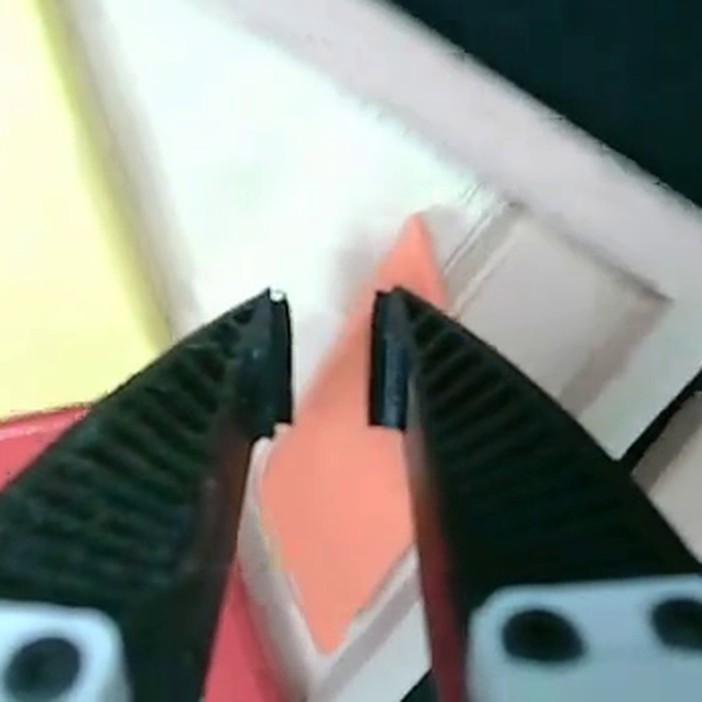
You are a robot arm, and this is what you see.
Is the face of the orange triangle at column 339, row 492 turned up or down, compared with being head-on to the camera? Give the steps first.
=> Normal (right, down, forward): x=-0.07, y=0.48, z=-0.87
Result: Down.
